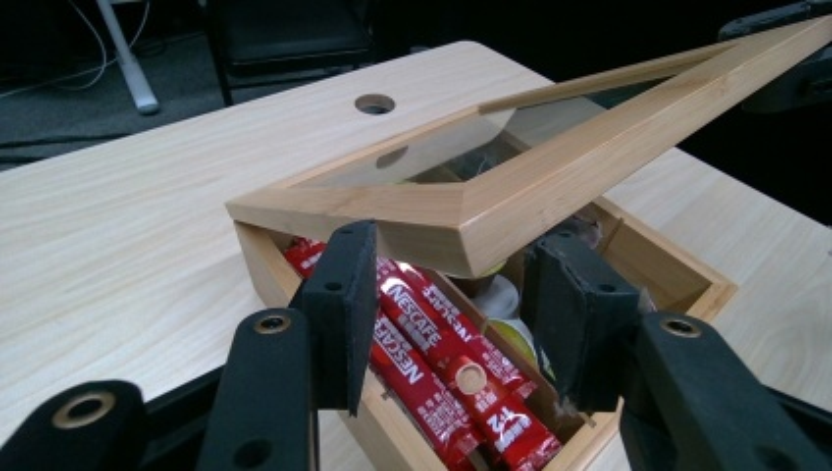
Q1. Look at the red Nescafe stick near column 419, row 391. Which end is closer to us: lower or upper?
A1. the lower end

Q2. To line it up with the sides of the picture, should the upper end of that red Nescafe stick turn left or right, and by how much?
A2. turn it right by 38°

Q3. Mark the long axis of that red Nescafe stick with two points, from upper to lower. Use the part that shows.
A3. column 367, row 324 and column 477, row 465

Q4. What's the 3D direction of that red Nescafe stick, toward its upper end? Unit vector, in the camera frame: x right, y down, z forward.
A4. (-0.62, -0.67, 0.40)

